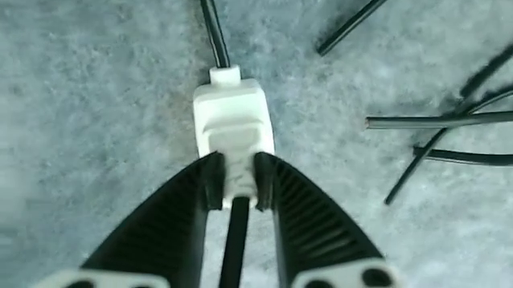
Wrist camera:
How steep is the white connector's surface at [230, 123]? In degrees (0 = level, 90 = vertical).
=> 5°.
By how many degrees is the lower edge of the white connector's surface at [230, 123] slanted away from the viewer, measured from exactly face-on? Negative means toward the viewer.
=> 23
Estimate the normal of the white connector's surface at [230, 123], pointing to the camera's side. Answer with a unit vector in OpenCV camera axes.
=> [-0.01, 0.43, -0.90]
